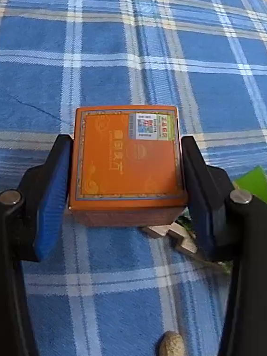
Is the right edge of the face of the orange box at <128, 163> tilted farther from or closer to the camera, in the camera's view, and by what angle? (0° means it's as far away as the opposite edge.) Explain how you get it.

Normal (right, down, forward): x=0.01, y=-0.24, z=-0.97
Result: 1° closer.

